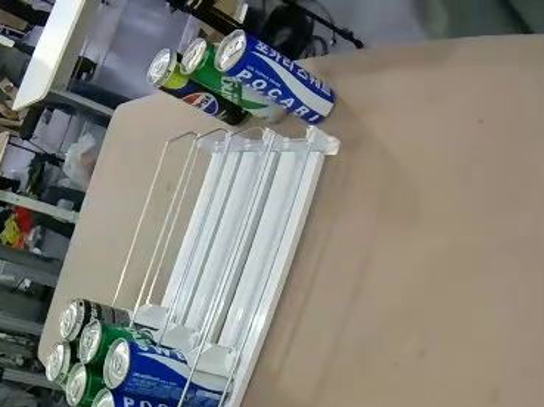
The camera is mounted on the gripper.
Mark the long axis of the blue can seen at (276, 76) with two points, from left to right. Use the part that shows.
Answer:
(220, 43) and (329, 112)
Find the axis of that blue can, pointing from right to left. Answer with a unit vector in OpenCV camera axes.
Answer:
[-0.72, -0.36, -0.59]
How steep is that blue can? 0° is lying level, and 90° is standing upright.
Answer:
89°
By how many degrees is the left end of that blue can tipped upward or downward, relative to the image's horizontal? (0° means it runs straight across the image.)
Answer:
32° upward
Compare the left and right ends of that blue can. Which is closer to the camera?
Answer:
the left end
